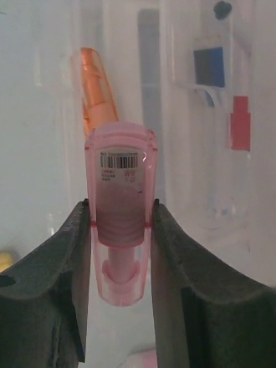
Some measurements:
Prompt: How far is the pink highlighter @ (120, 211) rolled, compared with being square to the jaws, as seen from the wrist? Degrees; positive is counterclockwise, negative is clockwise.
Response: 1

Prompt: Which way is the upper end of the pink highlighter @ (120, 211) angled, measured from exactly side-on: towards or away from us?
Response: Towards.

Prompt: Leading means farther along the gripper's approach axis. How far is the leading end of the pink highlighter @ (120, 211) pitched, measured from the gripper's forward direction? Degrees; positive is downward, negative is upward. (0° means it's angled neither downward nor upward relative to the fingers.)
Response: -66

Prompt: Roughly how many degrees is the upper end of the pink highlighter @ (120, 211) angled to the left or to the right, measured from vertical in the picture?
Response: Left by 1 degree.

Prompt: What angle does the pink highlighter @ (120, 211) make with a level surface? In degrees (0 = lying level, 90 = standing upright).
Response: 13 degrees.

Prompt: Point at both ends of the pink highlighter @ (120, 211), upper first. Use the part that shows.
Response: (119, 122) and (121, 305)

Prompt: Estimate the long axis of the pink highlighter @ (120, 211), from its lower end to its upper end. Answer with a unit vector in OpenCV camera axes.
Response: (0.01, -0.87, -0.50)

